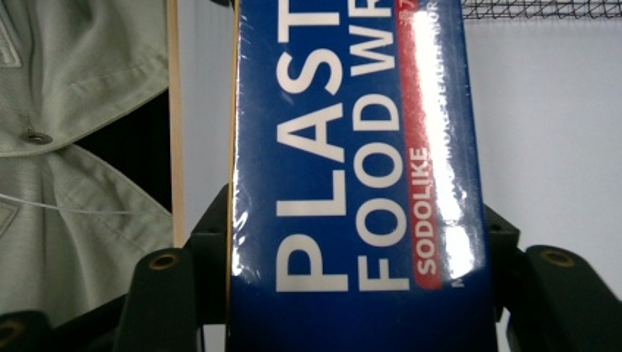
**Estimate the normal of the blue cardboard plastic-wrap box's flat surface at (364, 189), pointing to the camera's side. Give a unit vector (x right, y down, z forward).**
(0.00, -0.18, -0.98)

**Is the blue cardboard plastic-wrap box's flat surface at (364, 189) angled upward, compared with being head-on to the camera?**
Yep.

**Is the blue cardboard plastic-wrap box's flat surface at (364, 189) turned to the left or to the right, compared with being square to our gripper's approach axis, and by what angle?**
Left by 1 deg.

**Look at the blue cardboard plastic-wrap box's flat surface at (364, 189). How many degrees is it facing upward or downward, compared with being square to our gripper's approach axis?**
Up by 28 deg.

